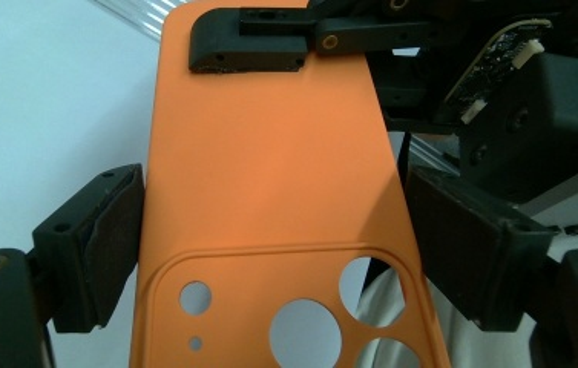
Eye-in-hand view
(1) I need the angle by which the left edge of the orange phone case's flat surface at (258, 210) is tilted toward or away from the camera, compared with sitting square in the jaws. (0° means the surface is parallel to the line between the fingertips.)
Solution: 2 degrees away.
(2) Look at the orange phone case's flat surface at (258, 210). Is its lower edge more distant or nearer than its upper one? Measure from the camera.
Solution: Nearer.
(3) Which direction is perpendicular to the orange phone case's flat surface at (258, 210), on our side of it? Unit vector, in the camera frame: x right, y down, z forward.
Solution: (0.07, -0.39, -0.92)
